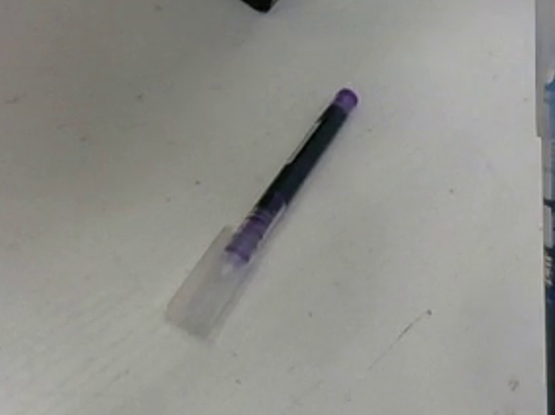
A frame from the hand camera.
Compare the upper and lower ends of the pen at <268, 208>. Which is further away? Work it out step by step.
Ends: upper <352, 91>; lower <183, 327>
Axis, lower to upper (right, down, forward): (0.45, -0.65, 0.62)
Result: the upper end
